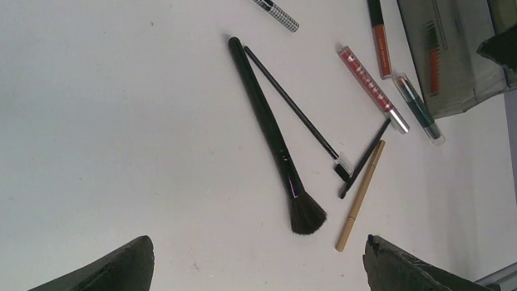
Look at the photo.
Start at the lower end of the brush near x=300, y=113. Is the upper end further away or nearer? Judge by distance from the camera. Nearer
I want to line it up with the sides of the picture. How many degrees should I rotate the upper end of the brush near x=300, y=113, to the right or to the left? Turn it 40° to the right
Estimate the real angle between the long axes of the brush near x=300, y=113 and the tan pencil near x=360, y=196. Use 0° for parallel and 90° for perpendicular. 85°
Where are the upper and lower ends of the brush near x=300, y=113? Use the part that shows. x=244, y=46 and x=352, y=177
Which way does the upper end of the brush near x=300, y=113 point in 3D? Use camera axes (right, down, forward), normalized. (-0.65, -0.69, -0.31)
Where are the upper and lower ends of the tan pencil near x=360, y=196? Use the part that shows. x=382, y=140 and x=338, y=251
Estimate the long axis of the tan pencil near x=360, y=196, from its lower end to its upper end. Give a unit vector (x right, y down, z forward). (0.43, -0.76, 0.50)
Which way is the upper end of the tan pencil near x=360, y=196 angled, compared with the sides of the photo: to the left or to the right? To the right
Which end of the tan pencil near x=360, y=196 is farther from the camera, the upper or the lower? The upper end
